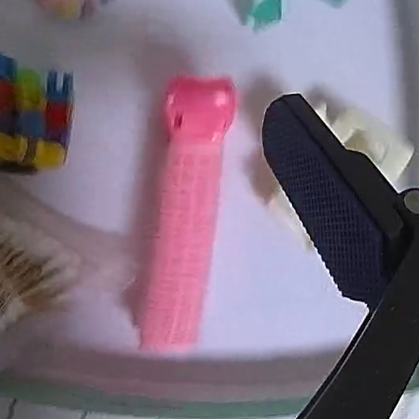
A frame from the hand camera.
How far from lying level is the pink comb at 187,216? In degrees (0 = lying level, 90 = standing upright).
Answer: 7°
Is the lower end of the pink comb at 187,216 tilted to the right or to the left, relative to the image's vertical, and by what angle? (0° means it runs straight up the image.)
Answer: To the left by 8°
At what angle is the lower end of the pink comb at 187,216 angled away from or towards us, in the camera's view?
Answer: Away from us by 6°
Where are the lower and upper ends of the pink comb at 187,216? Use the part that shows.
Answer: 162,351 and 203,77
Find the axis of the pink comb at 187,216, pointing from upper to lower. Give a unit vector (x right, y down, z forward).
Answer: (-0.10, 0.99, 0.08)
